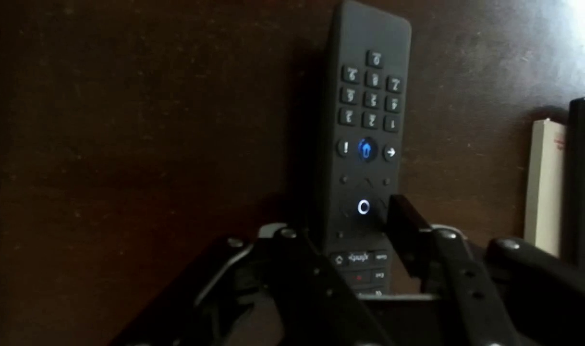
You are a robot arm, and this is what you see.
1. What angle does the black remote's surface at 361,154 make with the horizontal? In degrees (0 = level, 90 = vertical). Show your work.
Normal (right, down, forward): (0.41, 0.03, -0.91)
Up: (0.38, -0.01, -0.93)
Result: 3°.
